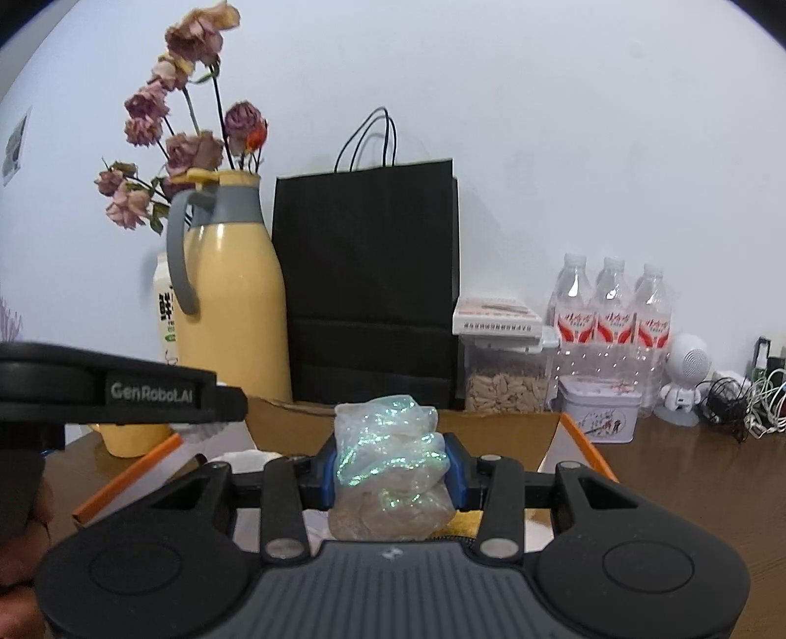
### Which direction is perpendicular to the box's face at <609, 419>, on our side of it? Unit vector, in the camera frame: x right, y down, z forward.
x=-0.17, y=0.10, z=-0.98

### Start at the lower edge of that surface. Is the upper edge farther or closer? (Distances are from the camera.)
closer

